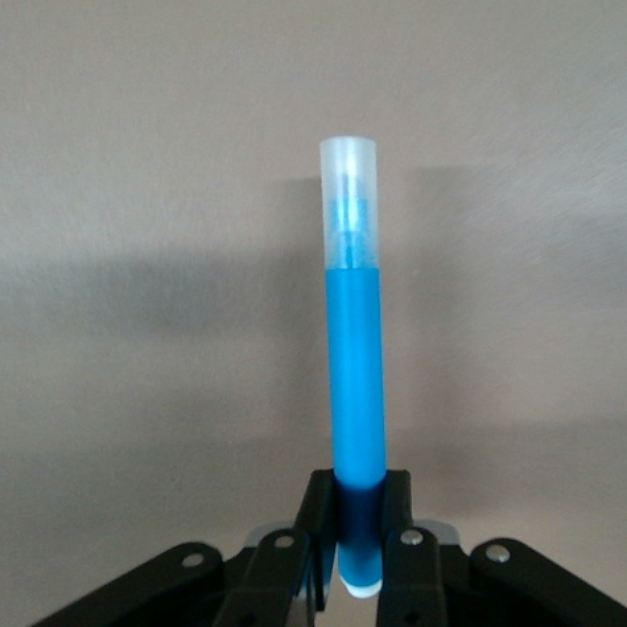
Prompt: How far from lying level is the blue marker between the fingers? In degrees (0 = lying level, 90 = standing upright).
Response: 4°

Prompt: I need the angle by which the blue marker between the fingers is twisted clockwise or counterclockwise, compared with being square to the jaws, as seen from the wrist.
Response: counterclockwise by 1°

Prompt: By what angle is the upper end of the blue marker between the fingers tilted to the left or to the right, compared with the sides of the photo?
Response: to the left by 2°

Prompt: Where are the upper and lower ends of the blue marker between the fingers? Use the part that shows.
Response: <349, 137> and <362, 597>

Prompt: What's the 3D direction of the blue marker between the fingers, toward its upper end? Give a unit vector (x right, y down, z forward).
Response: (-0.03, -1.00, -0.05)

